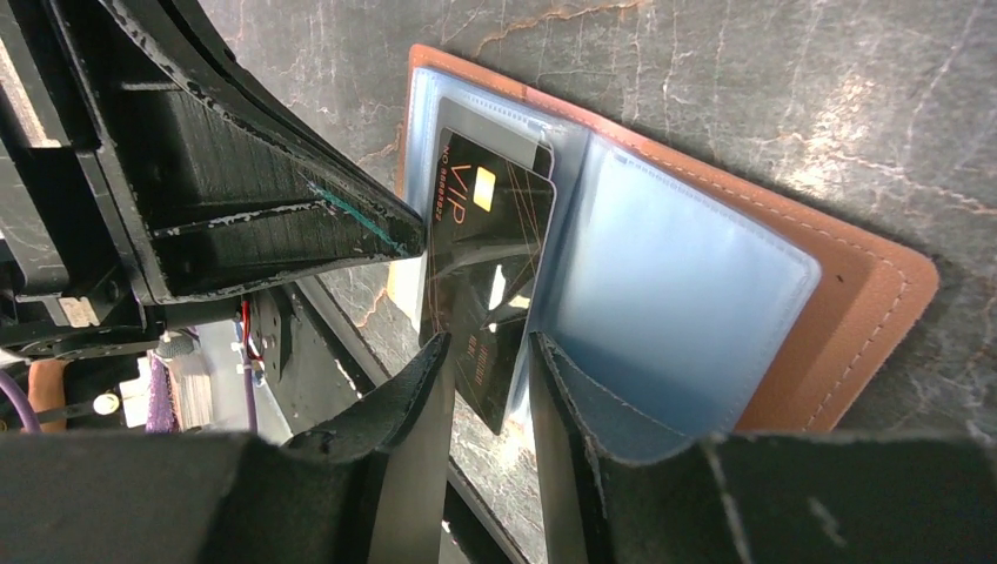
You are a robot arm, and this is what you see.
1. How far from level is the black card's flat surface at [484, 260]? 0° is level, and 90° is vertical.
1°
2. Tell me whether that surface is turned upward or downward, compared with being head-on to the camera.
down
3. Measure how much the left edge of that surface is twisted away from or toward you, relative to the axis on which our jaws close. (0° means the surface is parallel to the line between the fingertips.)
49° away
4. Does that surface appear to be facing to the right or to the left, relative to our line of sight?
left
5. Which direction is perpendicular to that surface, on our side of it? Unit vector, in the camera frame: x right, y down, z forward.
[-0.75, 0.15, -0.64]
